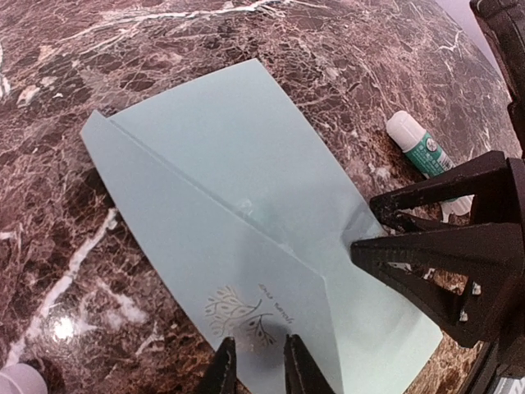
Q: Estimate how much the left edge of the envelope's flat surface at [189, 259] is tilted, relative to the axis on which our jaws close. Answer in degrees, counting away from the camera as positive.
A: -17
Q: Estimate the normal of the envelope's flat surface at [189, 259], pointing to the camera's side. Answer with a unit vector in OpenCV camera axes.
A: x=0.30, y=-0.32, z=-0.90
